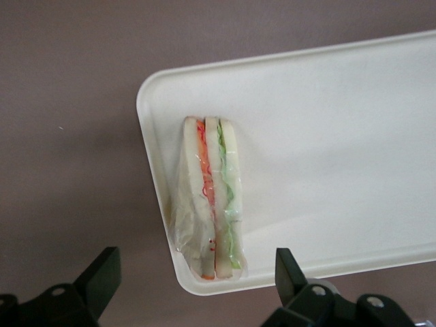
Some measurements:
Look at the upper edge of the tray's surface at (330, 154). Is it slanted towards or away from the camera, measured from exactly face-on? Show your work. Normal (right, down, forward): [0.04, 0.28, -0.96]
Result: towards
